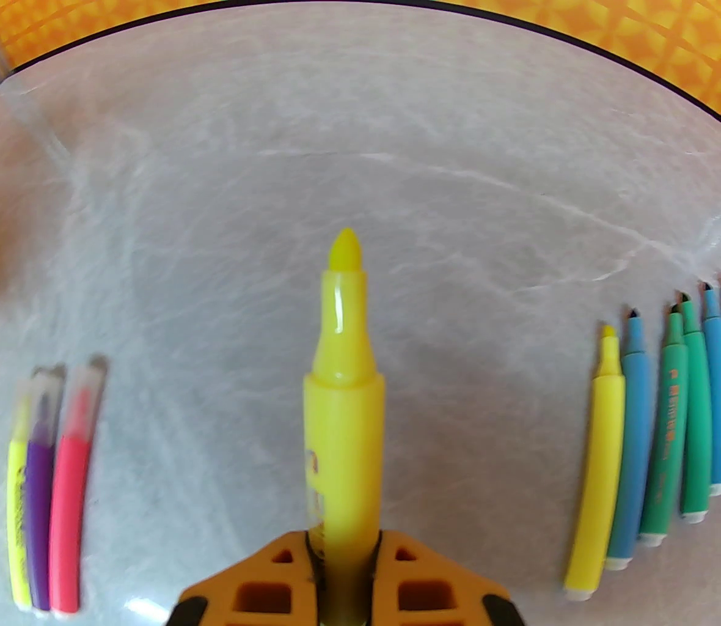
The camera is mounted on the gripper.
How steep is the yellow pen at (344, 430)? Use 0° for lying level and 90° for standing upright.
20 degrees
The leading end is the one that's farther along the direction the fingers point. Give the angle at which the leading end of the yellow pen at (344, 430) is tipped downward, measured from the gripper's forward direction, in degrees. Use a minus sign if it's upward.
-63
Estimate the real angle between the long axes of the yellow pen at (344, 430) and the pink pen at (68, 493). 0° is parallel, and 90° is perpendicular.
24 degrees
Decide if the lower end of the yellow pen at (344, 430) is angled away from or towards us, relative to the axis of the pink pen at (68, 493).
away
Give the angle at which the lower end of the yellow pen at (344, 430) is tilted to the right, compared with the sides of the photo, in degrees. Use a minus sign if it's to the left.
1
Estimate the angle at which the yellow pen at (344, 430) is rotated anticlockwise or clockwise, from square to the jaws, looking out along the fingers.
0 degrees
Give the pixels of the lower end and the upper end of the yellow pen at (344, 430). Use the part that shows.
(345, 625) and (340, 229)
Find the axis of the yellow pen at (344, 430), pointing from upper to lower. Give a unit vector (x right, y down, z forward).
(0.02, 1.00, -0.05)
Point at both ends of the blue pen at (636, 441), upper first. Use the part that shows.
(632, 309) and (618, 570)
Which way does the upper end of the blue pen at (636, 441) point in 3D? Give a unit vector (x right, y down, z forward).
(0.19, -0.89, 0.42)
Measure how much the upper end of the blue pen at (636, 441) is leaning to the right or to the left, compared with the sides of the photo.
3 degrees right
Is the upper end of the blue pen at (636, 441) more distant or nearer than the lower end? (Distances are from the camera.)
more distant
